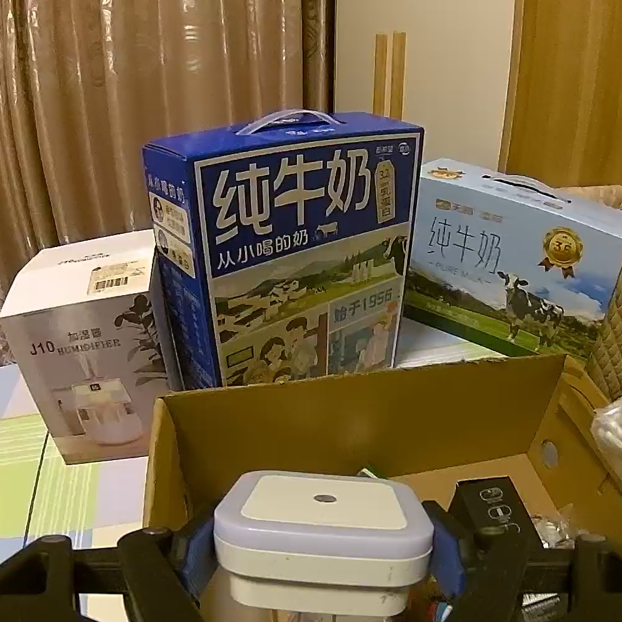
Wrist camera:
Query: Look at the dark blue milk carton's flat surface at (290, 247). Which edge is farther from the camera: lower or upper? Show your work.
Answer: Normal (right, down, forward): x=0.60, y=0.41, z=-0.69
Result: Lower.
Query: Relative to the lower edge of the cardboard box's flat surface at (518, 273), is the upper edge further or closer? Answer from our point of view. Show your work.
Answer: Normal (right, down, forward): x=-0.58, y=0.42, z=-0.70
Result: Closer.
